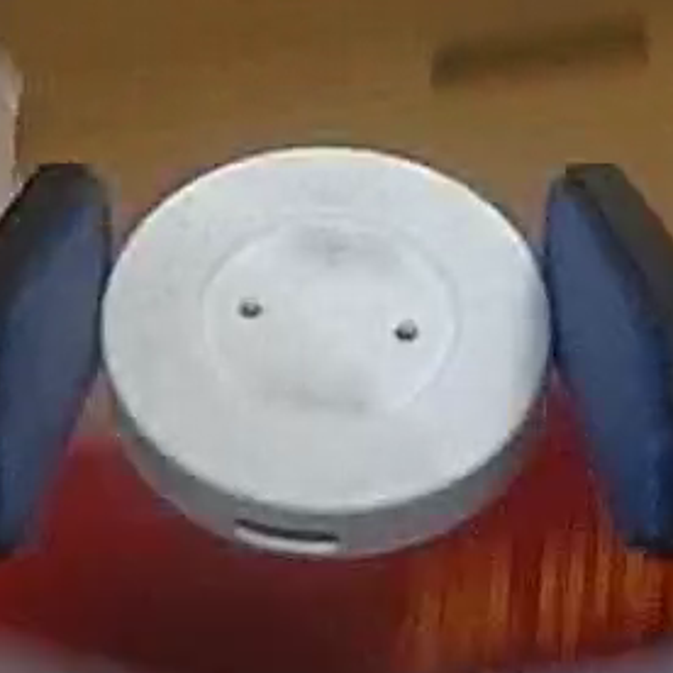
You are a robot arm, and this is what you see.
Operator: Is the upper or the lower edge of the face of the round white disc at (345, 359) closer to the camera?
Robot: lower
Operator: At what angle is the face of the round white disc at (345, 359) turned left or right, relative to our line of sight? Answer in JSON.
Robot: {"direction": "left", "degrees": 2}
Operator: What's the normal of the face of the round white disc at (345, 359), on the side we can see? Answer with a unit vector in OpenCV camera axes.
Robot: (-0.04, -0.47, -0.88)
